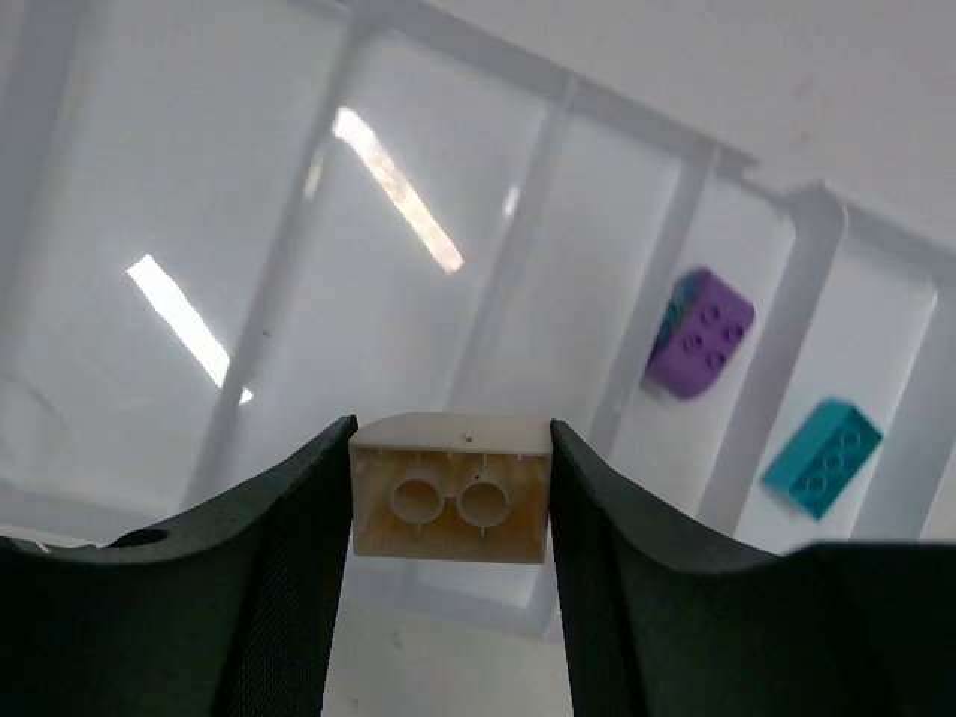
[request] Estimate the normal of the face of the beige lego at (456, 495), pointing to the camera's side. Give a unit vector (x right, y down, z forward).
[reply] (-0.02, 0.10, -0.99)
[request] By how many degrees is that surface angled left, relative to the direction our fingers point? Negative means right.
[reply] 1
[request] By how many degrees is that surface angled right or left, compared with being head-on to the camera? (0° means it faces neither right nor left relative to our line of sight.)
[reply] 3° left
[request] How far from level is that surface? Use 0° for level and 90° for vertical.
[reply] 12°
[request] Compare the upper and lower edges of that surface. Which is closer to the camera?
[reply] Upper
